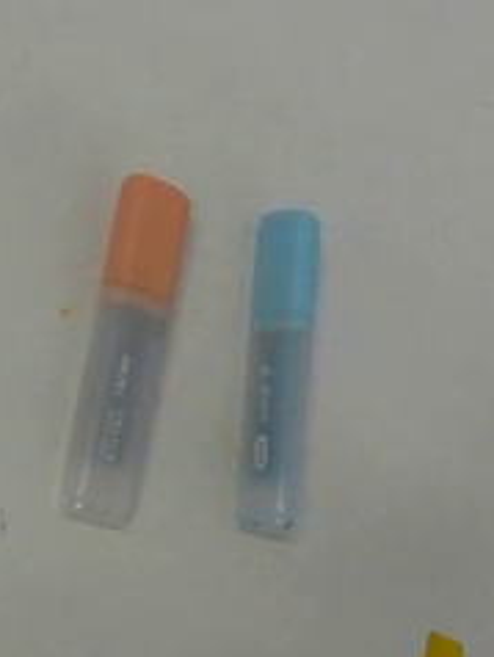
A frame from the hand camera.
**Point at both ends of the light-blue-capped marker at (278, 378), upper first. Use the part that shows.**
(290, 208) and (267, 537)

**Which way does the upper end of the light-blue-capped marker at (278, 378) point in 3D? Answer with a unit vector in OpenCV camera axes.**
(0.09, -0.96, 0.28)

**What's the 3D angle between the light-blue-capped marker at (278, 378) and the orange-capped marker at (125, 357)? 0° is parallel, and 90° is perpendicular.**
6 degrees

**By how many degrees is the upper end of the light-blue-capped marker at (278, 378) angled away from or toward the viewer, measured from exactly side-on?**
14 degrees away

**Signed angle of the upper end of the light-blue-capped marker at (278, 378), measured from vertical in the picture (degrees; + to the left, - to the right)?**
-4

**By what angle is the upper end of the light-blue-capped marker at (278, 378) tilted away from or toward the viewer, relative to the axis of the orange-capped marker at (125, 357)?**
1 degree away

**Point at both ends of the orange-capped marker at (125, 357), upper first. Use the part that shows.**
(158, 179) and (93, 526)

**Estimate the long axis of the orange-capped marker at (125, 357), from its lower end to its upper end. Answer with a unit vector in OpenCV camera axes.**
(0.20, -0.94, 0.26)

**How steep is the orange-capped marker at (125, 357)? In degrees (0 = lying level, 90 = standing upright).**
4 degrees

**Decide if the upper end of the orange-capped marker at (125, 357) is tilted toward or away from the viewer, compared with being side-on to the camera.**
away

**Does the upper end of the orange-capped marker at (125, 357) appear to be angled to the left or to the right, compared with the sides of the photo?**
right

